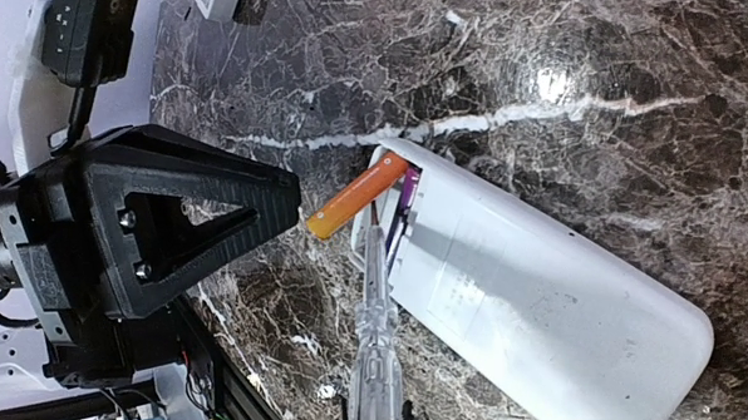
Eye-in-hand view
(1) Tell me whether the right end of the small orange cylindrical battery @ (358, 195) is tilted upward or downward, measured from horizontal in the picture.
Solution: Up.
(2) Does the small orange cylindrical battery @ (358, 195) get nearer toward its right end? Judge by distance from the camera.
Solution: Yes.
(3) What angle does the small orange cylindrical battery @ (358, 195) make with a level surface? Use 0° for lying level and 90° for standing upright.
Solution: 31 degrees.
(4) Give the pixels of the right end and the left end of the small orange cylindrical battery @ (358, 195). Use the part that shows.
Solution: (403, 158) and (313, 233)
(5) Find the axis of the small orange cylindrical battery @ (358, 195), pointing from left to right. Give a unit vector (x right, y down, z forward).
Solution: [0.77, -0.63, -0.13]
